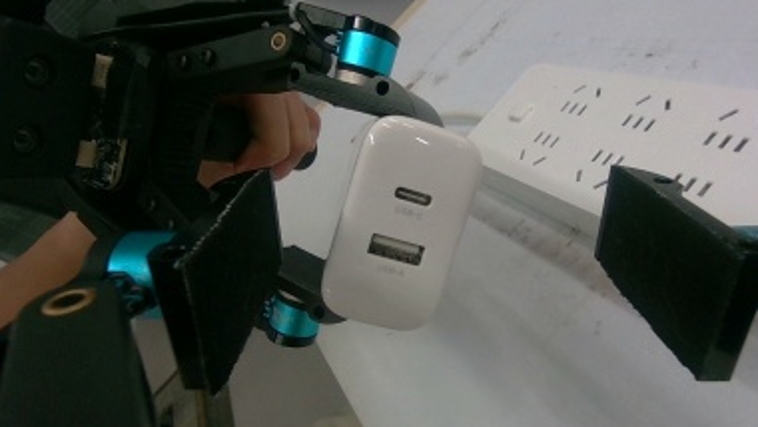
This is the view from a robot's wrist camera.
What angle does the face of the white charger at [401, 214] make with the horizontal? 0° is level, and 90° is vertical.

61 deg.

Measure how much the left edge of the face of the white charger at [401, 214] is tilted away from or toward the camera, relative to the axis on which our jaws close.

2 deg toward the camera.

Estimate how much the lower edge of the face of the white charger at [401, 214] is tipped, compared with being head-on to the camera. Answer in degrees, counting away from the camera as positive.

9

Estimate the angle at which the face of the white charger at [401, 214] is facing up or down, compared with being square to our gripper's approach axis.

8 deg up.

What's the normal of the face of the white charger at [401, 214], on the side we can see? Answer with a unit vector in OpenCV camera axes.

(-0.02, 0.16, -0.99)

